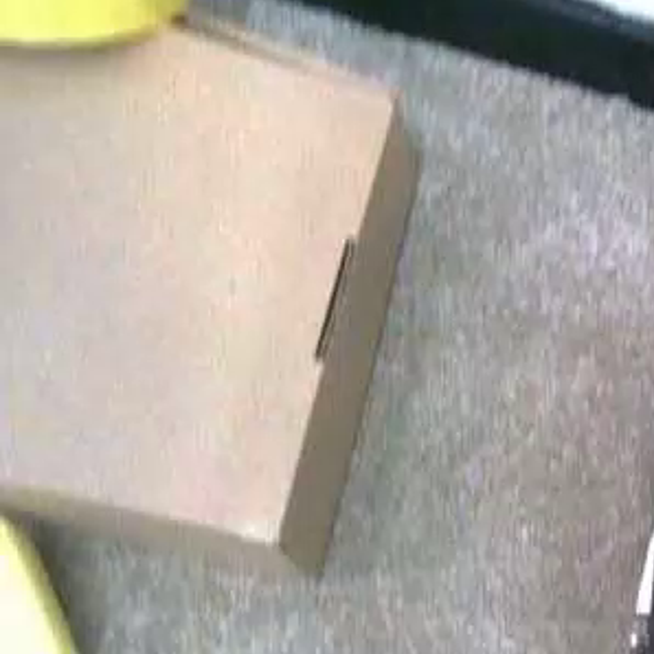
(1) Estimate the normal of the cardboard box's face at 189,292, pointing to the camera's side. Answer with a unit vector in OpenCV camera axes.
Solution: x=-0.21, y=-0.44, z=-0.87
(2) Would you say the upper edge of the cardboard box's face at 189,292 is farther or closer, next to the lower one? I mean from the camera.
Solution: farther
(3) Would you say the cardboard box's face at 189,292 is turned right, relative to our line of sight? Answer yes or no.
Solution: no
